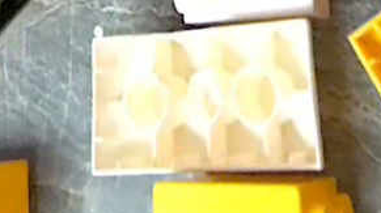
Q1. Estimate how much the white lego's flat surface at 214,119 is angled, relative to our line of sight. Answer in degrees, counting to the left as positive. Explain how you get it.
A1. Normal (right, down, forward): (-0.42, -0.01, -0.91)
Result: 23

